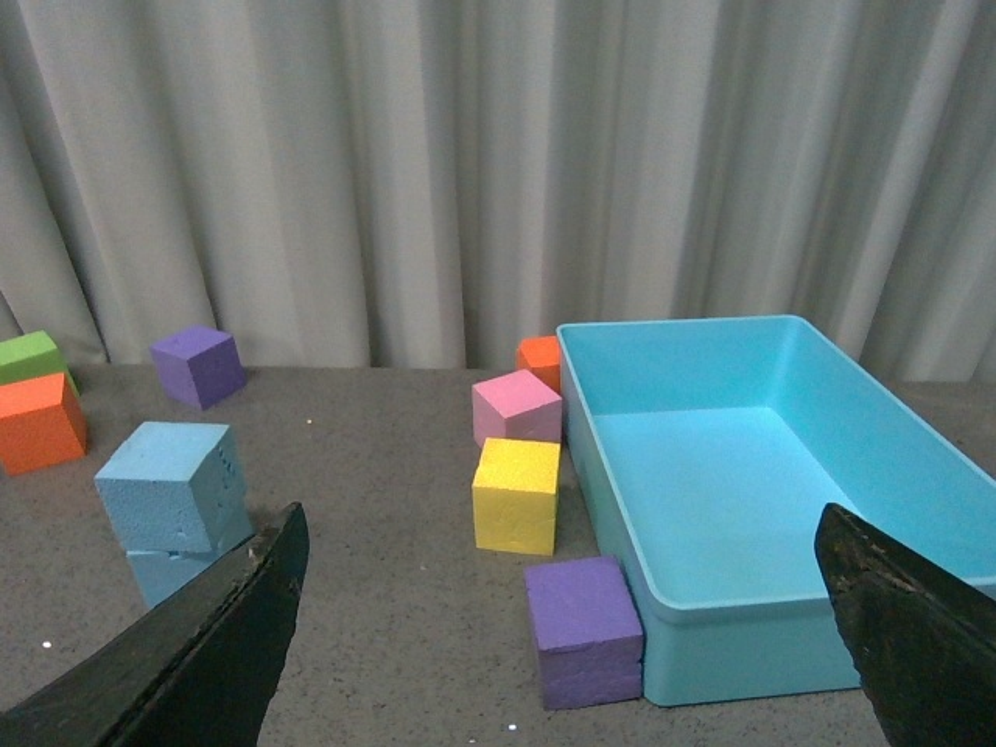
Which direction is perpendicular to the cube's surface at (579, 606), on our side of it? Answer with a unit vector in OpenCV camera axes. [-0.04, -0.86, -0.51]
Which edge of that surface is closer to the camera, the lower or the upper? Lower.
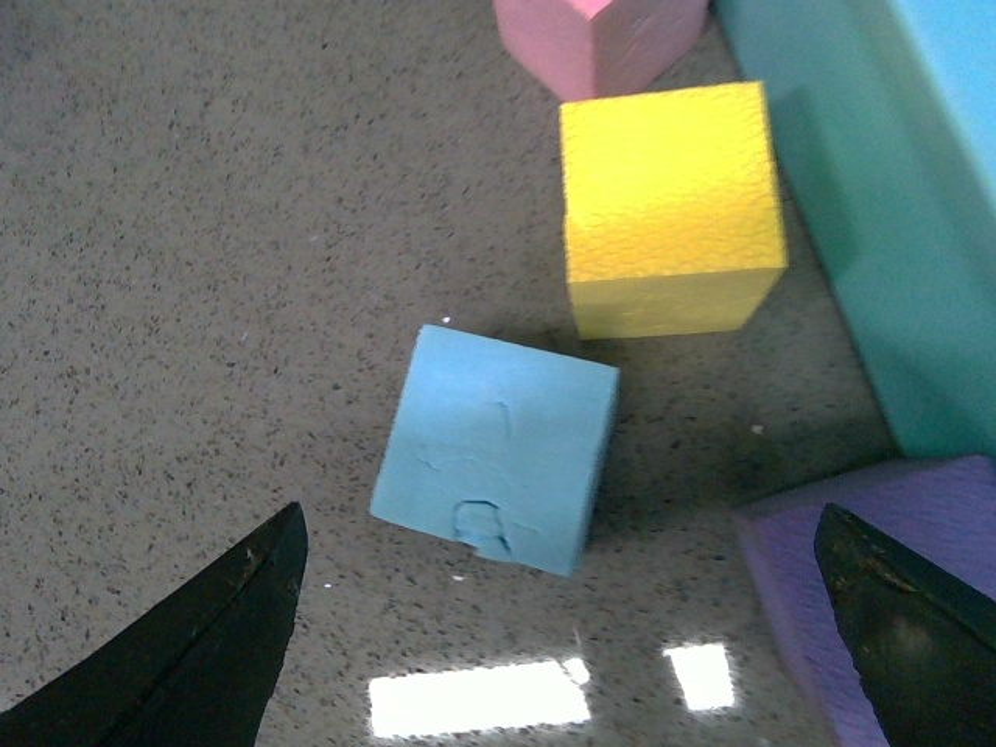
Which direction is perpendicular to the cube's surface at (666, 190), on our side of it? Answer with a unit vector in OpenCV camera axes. [-0.18, -0.18, -0.97]
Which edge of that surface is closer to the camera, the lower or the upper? Lower.
